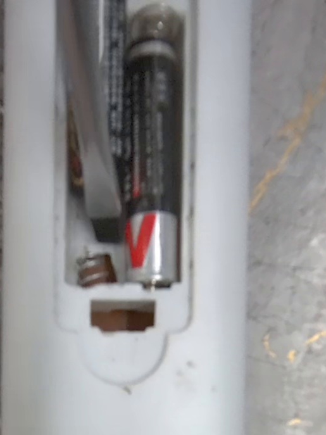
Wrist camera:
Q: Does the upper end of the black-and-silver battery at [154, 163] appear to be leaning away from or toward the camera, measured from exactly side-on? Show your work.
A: Ends: upper [155, 4]; lower [152, 287]
Axis, lower to upper (right, down, forward): x=-0.01, y=-0.94, z=0.34
Result: Away from the camera.
